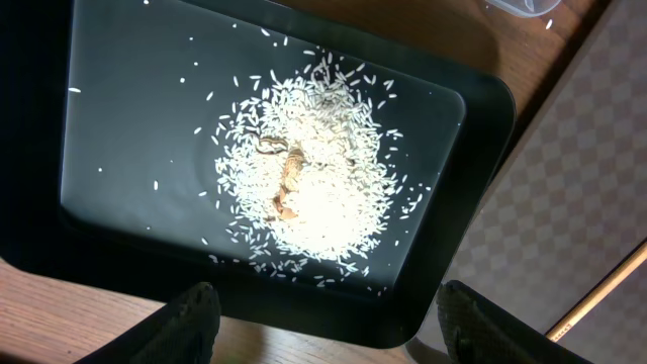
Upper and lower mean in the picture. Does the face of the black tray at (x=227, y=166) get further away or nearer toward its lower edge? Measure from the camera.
Further away.

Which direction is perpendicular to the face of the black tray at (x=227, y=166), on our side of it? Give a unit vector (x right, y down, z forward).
[0.03, 0.30, -0.95]

